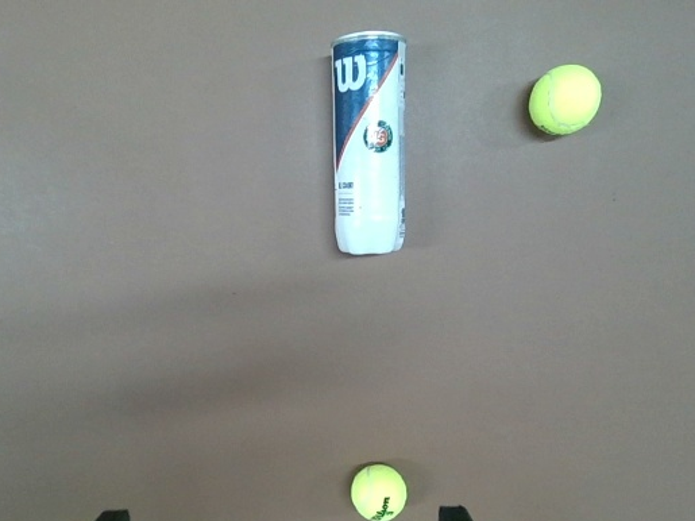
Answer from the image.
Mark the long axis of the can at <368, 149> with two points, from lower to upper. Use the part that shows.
<372, 253> and <364, 32>
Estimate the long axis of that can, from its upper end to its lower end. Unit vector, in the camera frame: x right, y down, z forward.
[0.05, 0.99, 0.13]
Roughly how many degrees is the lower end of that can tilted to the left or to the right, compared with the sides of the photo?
To the right by 2°
